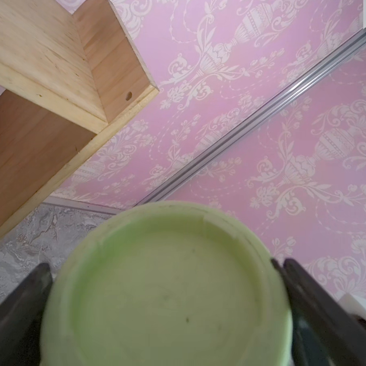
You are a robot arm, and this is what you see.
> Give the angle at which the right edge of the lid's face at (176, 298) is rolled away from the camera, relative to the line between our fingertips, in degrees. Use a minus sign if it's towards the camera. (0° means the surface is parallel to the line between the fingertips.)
-7
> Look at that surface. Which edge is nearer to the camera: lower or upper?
lower
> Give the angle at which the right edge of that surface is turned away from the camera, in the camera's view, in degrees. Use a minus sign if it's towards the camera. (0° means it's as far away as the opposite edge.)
-6
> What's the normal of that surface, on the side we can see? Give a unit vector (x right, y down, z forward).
[-0.09, -0.66, -0.74]
